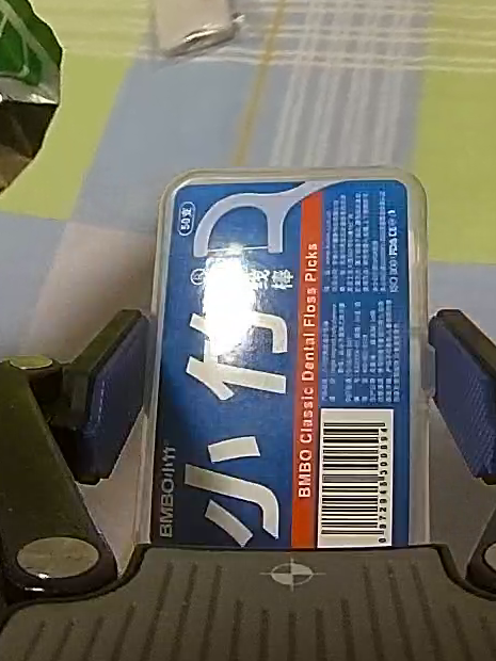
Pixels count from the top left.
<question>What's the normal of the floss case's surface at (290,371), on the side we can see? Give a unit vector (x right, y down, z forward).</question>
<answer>x=-0.17, y=-0.23, z=-0.96</answer>
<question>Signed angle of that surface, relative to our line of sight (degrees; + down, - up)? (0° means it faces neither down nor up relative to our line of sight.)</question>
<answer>-10</answer>
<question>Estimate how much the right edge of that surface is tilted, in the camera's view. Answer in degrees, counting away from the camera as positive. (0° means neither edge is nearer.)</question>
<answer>-7</answer>
